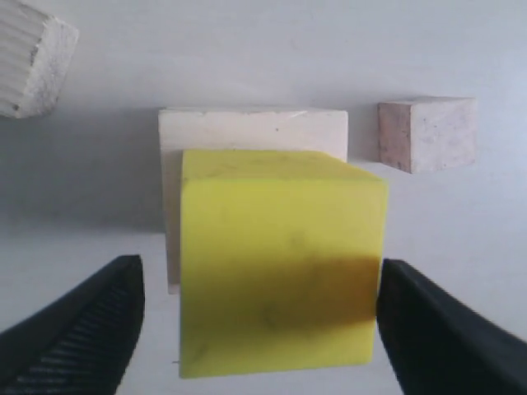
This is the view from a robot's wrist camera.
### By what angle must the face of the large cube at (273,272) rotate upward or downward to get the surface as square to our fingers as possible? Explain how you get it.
Normal (right, down, forward): x=0.16, y=0.22, z=-0.96
Fingers: x=0.00, y=-0.39, z=0.92
Result: turn it down by 11°

